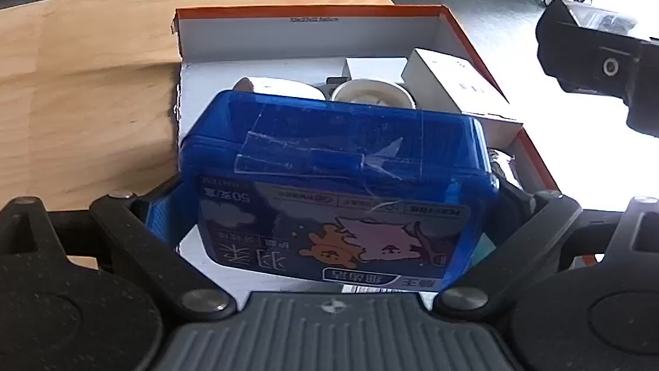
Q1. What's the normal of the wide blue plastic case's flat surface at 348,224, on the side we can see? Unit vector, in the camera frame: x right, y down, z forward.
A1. (-0.13, 0.61, -0.78)

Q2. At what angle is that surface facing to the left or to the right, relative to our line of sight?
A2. Left by 8 degrees

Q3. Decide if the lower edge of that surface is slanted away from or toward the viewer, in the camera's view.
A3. Away

